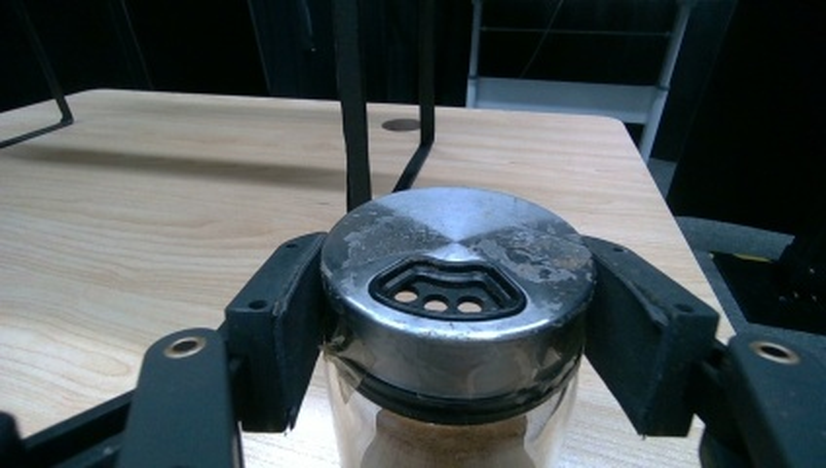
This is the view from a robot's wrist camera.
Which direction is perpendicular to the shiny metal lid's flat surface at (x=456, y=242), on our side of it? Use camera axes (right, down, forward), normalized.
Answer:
x=0.01, y=-0.85, z=-0.53
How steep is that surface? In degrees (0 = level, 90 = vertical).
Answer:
1 degree
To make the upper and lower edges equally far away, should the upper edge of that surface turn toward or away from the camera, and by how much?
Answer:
Turn it 57 degrees toward the camera
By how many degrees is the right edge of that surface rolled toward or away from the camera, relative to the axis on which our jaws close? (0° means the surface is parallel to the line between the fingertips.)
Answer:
0 degrees
